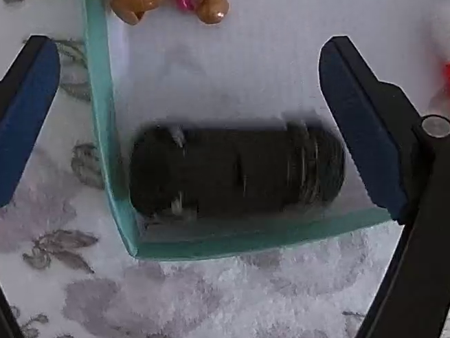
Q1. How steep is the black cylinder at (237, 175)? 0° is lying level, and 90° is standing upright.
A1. 5 degrees.

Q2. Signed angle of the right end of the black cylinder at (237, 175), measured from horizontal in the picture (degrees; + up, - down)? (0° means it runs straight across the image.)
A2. 7

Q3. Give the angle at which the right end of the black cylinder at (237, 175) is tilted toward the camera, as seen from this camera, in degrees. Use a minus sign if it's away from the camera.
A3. -10

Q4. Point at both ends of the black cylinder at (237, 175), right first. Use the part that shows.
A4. (345, 156) and (128, 183)

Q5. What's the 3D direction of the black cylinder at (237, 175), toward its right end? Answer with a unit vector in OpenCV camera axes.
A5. x=0.99, y=-0.11, z=0.13

